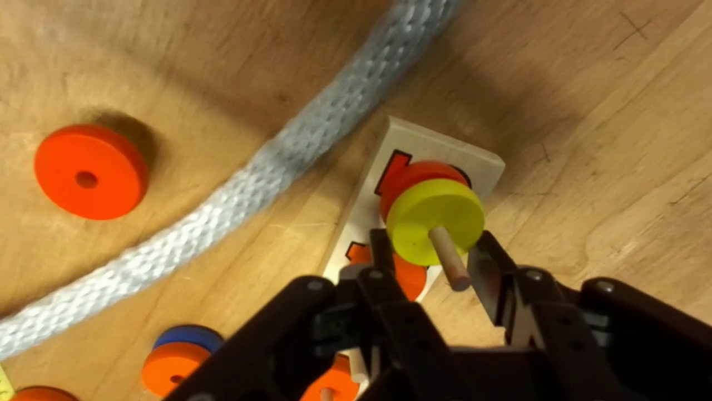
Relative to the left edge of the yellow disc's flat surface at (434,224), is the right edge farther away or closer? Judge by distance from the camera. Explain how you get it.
Normal (right, down, forward): x=0.08, y=0.49, z=-0.87
Result: farther away

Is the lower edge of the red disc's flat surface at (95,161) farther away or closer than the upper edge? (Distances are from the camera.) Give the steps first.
Normal (right, down, forward): x=0.09, y=0.48, z=-0.87
Result: farther away

